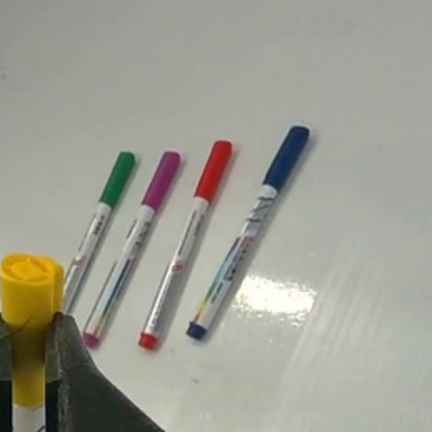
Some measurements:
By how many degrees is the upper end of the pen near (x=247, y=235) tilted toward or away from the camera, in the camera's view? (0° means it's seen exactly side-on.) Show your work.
Ends: upper (x=302, y=126); lower (x=194, y=338)
Axis, lower to upper (right, down, forward): [0.43, -0.86, 0.28]
Result: away by 17°
